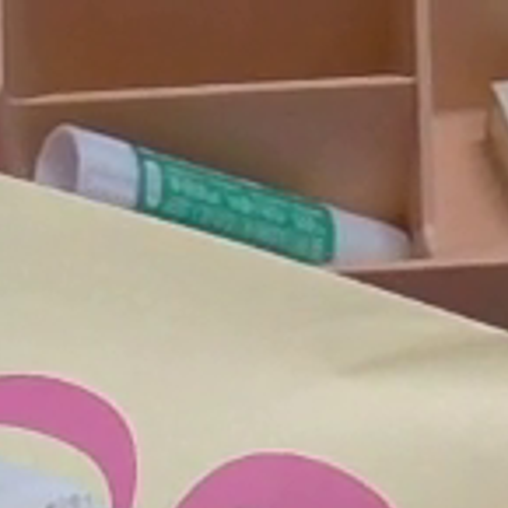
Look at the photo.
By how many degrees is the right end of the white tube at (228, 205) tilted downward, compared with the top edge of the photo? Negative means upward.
16

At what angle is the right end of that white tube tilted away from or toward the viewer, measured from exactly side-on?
30 deg away from the viewer

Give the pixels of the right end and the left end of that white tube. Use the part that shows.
(410, 258) and (39, 151)

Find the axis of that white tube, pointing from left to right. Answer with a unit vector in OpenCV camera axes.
x=0.84, y=0.20, z=0.51

